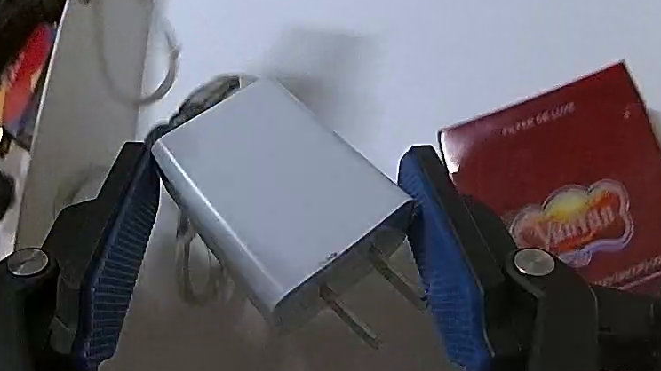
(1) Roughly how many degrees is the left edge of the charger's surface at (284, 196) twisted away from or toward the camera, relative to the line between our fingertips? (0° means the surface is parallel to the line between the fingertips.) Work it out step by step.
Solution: Normal (right, down, forward): [0.00, -0.53, -0.85]
Line between the fingertips: [1.00, -0.01, 0.09]
Result: Away by 4°.
